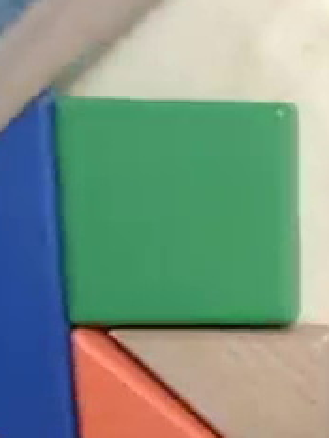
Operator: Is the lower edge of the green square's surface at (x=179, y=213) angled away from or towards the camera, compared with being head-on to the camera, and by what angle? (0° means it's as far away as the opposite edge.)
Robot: away by 8 degrees
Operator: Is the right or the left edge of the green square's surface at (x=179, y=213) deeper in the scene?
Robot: left
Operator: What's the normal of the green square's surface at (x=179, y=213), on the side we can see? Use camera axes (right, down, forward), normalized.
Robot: (-0.30, 0.14, -0.95)
